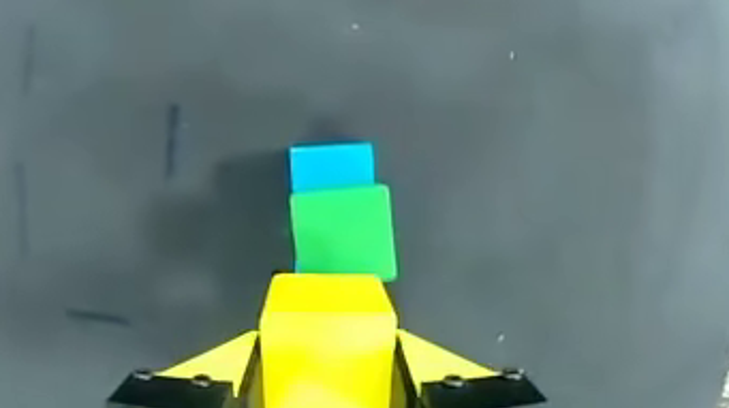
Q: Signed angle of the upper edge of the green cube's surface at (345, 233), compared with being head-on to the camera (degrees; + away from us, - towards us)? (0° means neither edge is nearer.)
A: -10
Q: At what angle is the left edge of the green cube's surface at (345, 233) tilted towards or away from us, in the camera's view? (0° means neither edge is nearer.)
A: Towards by 4°
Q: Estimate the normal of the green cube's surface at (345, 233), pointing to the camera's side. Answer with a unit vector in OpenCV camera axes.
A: (0.11, 0.11, -0.99)
